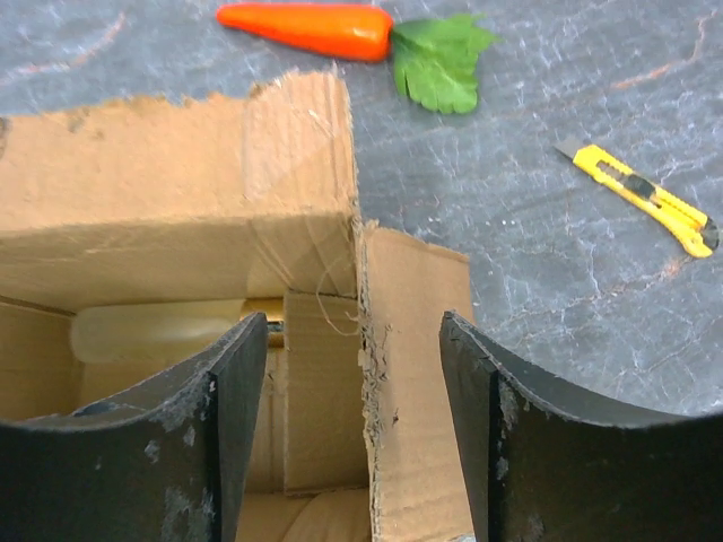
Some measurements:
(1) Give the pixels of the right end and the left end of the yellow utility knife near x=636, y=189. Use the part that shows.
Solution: x=721, y=245 and x=561, y=138
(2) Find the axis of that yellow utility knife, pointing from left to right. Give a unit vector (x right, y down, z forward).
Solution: x=0.75, y=0.62, z=-0.21
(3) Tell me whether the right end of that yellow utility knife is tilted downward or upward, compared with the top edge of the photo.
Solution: down
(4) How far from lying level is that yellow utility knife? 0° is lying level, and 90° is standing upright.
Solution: 1°
